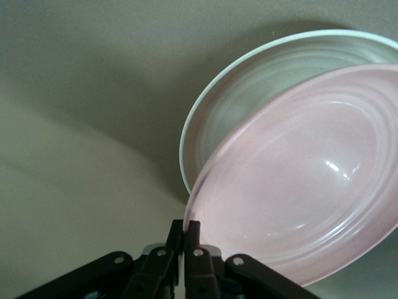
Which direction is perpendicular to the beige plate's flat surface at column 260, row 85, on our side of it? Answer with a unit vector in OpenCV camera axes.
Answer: x=-0.10, y=0.37, z=-0.92
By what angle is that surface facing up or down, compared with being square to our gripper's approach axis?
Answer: down by 18°
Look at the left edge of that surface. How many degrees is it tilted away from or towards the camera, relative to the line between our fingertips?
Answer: away by 5°
